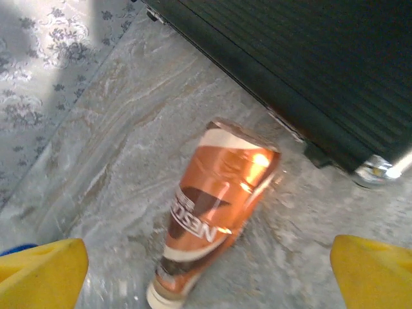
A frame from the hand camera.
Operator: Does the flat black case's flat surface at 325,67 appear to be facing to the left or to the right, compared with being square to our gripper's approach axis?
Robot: Left
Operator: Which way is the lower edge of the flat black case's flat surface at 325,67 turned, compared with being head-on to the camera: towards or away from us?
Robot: Towards
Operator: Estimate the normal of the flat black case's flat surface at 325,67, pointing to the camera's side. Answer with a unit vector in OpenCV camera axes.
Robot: [-0.46, -0.13, -0.88]
